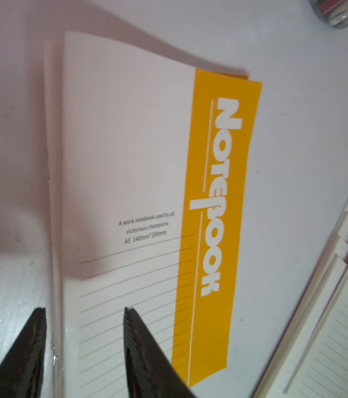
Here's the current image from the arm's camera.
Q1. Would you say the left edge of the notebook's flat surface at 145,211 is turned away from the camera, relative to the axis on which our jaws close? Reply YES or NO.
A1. NO

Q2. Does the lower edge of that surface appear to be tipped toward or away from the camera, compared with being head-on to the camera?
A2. Away from the camera

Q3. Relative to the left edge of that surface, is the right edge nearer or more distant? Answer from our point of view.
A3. More distant

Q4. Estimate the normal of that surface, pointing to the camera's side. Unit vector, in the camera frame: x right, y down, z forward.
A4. x=0.68, y=0.16, z=-0.72

